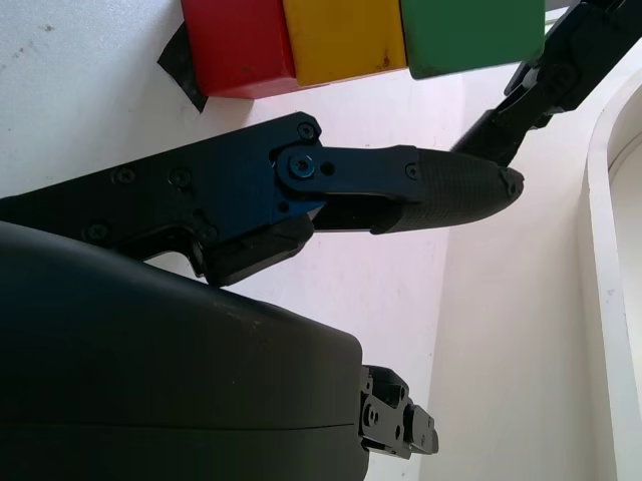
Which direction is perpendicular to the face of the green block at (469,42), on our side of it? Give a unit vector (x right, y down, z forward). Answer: x=-0.10, y=0.39, z=-0.92
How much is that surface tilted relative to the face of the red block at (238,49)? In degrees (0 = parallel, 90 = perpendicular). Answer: 20°
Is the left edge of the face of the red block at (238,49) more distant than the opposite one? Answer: Yes
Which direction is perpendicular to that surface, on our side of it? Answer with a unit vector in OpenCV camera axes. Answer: x=-0.43, y=0.34, z=-0.84
